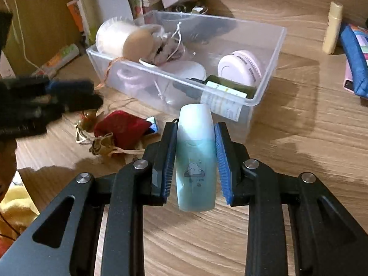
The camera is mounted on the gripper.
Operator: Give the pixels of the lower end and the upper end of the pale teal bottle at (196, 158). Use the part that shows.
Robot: (195, 212) and (197, 103)
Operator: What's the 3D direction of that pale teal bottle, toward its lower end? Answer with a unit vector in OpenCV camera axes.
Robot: [-0.03, 0.97, -0.23]
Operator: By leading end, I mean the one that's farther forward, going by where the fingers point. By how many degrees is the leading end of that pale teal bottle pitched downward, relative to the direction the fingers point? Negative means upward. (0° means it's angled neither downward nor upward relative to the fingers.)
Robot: -45
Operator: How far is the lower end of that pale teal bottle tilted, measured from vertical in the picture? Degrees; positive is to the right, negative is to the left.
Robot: -1
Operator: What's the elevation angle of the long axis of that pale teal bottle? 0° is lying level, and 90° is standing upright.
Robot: 20°.
